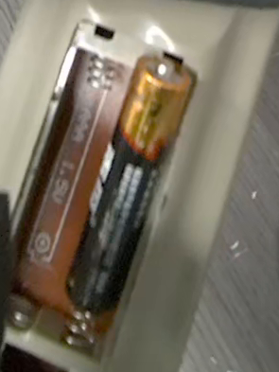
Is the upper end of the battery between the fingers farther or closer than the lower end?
Closer
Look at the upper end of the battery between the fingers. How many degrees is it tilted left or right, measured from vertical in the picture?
18 deg right
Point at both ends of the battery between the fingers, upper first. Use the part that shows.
169,56 and 87,314
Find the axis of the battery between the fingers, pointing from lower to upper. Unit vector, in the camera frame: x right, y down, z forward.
[0.32, -0.87, -0.37]
